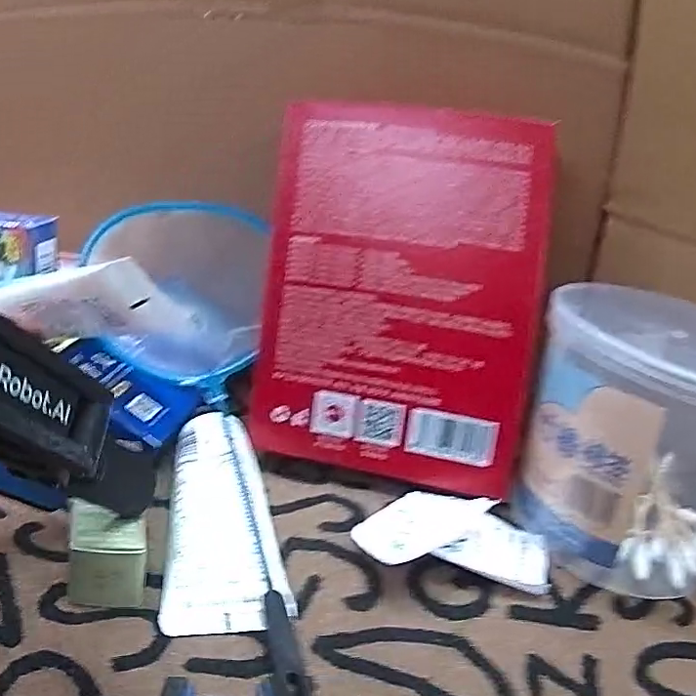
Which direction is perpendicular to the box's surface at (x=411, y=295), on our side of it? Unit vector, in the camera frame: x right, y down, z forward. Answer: x=-0.27, y=0.00, z=-0.96
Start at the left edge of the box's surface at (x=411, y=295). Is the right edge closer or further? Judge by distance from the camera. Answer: Closer.
